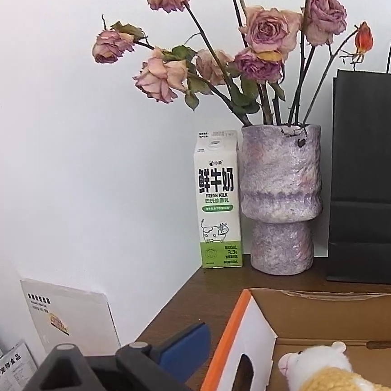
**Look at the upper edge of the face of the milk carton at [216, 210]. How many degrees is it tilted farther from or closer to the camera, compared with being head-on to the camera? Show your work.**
Normal (right, down, forward): (-0.19, 0.19, -0.96)
Result: 13° closer to the camera

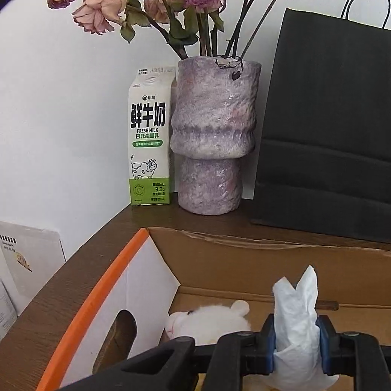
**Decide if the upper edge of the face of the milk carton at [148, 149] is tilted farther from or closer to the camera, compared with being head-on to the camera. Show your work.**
Normal (right, down, forward): (-0.08, 0.34, -0.94)
Result: closer to the camera

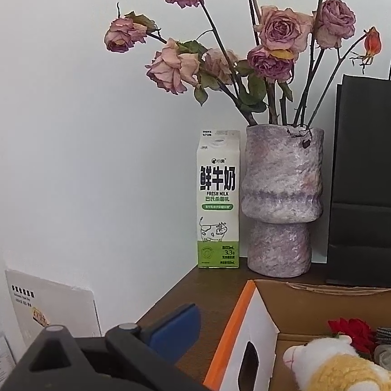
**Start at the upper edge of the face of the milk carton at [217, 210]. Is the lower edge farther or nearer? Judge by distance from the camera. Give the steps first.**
Normal (right, down, forward): (-0.16, 0.13, -0.98)
Result: farther

